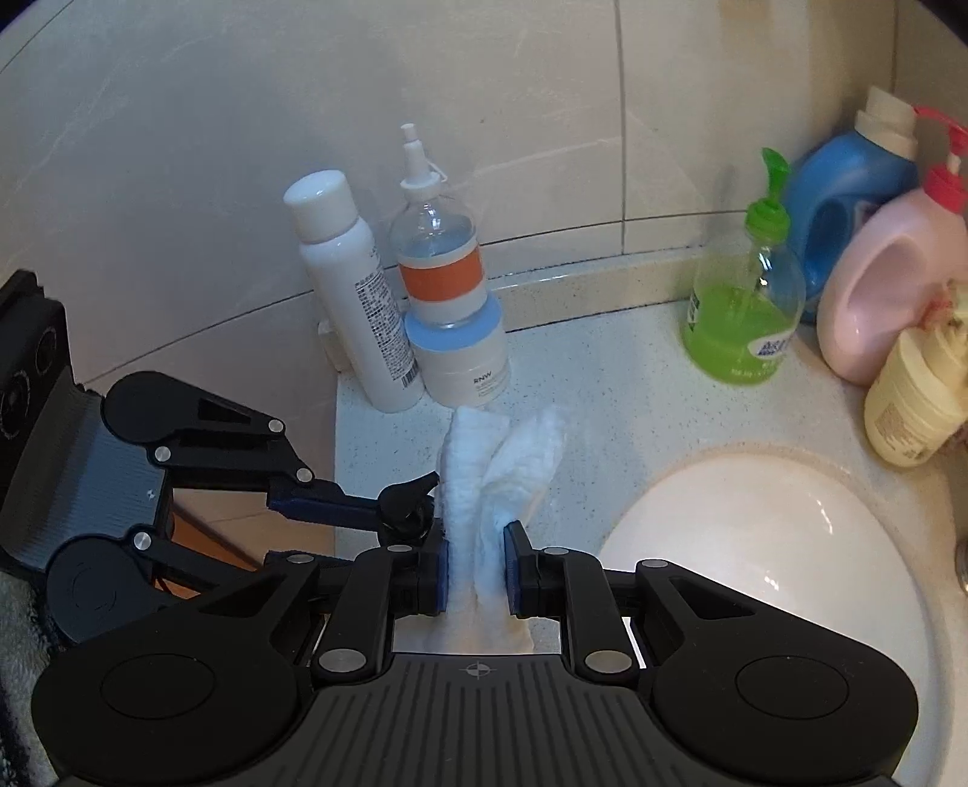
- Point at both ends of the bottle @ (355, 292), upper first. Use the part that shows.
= (311, 174) and (403, 410)
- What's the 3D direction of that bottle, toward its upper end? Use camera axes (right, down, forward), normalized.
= x=-0.13, y=-0.65, z=-0.75
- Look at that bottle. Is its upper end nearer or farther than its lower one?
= Nearer.
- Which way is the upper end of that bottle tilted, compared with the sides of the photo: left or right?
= Left.
